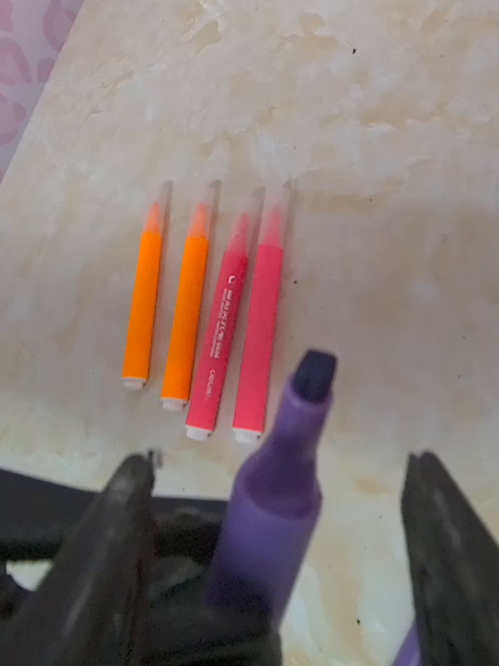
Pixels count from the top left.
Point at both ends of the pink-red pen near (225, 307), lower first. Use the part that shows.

(197, 439) and (251, 188)

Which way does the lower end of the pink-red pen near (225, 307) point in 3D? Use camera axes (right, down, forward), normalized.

[-0.21, 0.97, -0.15]

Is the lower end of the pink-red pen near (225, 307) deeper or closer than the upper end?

closer

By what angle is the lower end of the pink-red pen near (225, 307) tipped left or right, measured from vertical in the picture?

12 deg left

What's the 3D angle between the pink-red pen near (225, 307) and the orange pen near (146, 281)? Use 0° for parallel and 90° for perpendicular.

14 deg

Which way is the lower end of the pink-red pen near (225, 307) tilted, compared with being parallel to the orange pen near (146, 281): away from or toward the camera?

away from the camera

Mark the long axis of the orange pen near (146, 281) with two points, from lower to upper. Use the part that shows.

(132, 389) and (160, 180)

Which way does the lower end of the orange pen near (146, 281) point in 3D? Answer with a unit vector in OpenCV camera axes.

[-0.03, 0.95, -0.31]

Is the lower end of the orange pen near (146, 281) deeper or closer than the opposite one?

closer

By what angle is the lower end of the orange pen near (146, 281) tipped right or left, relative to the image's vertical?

8 deg left

